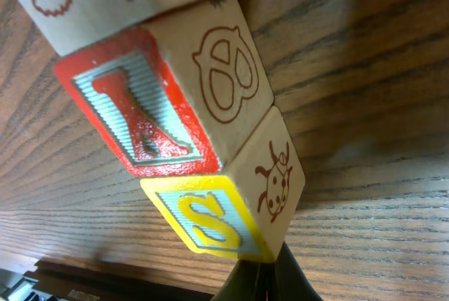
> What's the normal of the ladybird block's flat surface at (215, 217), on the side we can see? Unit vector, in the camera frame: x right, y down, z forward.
[-0.42, 0.58, -0.70]
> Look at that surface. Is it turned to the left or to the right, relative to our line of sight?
left
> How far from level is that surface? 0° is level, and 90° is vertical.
3°
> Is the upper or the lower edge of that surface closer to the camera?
upper
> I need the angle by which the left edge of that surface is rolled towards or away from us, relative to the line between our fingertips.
17° away
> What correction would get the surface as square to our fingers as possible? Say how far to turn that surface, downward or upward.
turn it 13° up
